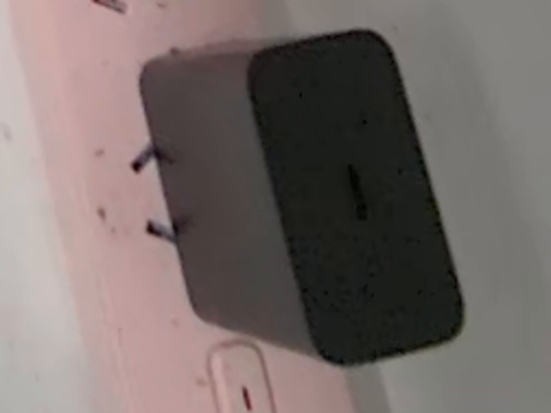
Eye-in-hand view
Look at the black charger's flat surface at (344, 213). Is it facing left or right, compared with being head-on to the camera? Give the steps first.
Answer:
Normal (right, down, forward): (0.42, 0.03, -0.91)
Result: right
